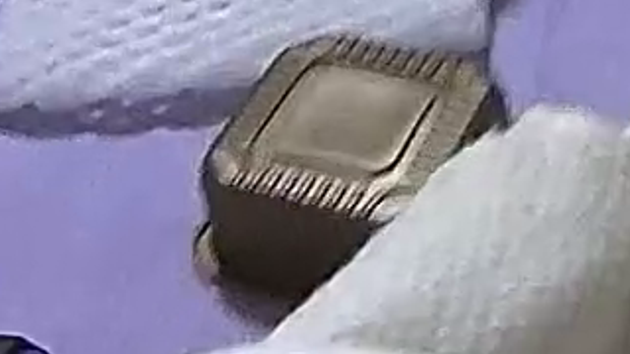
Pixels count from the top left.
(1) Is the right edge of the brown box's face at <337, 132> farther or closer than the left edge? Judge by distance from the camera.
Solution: closer
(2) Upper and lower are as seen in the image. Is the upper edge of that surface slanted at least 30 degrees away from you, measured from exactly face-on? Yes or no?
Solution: yes
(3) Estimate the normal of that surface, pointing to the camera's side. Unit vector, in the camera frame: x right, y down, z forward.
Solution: [-0.17, -0.71, -0.69]
